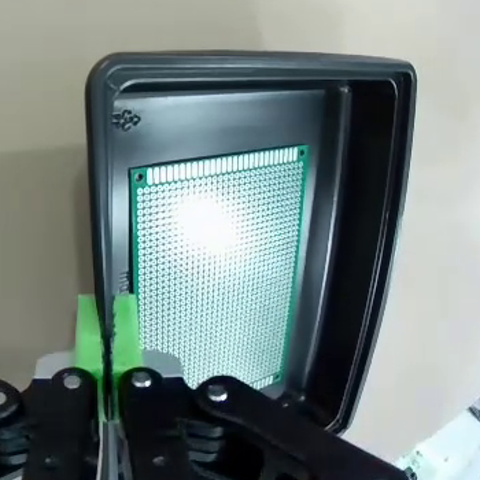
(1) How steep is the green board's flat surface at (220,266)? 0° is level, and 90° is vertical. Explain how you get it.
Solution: Normal (right, down, forward): [0.54, 0.37, -0.76]
Up: [0.57, 0.33, -0.75]
Result: 3°.
